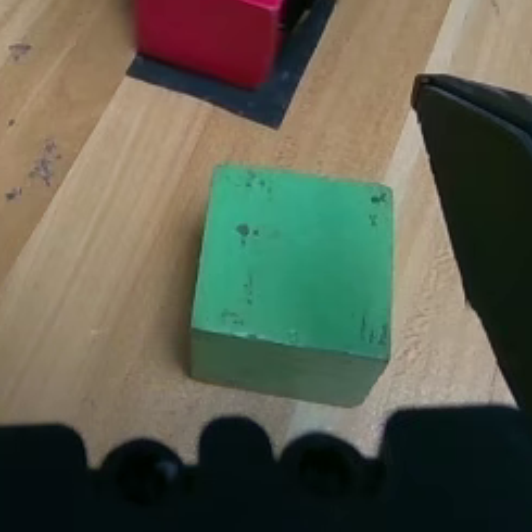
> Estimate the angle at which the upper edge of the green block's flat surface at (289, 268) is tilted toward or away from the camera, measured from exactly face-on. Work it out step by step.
Normal (right, down, forward): x=0.08, y=-0.36, z=-0.93
Result: Away from the camera by 21°.
